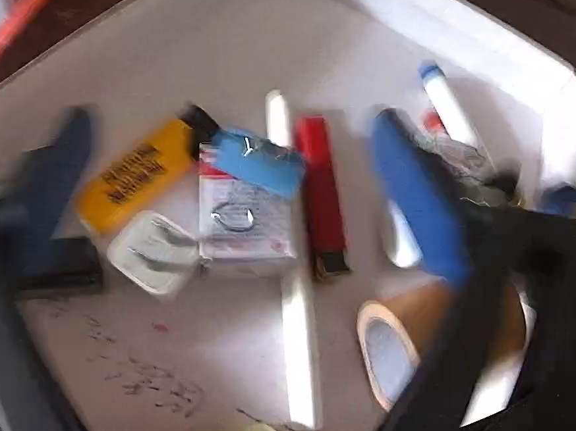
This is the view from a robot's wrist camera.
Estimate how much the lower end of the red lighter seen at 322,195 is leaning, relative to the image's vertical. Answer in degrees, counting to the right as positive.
7

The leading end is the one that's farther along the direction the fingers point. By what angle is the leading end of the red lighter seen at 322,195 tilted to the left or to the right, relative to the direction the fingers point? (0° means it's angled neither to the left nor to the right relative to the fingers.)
left by 1°

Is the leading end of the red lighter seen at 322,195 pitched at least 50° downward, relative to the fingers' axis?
no

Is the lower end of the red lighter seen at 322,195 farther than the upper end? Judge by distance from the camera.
no

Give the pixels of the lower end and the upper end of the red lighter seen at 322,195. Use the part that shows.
331,276 and 310,114

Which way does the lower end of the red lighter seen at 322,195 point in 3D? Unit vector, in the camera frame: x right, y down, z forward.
[0.09, 0.95, -0.29]

